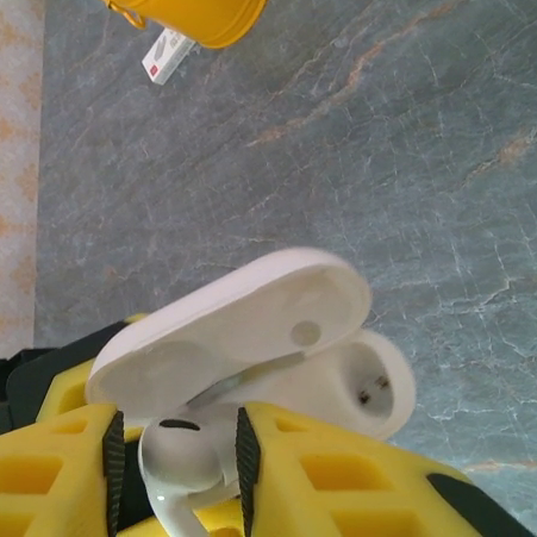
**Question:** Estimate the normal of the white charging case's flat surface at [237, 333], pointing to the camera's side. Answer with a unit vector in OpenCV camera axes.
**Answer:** x=0.17, y=0.55, z=-0.81

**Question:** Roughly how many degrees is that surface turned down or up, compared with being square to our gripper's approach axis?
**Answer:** Down by 5°.

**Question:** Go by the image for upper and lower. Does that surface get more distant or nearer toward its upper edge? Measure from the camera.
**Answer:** Nearer.

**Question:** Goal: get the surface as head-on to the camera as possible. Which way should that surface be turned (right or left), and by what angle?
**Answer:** Turn it left by 9°.

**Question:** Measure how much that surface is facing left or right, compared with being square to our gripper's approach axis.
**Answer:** Right by 1°.

